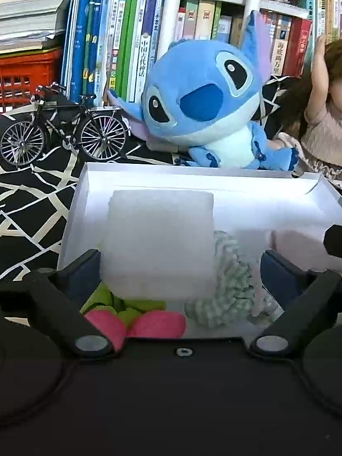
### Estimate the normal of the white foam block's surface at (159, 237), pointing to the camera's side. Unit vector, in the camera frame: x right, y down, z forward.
(-0.04, -0.53, -0.85)

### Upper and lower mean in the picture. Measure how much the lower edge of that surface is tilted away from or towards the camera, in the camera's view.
towards the camera by 30°

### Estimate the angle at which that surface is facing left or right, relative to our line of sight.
left by 5°

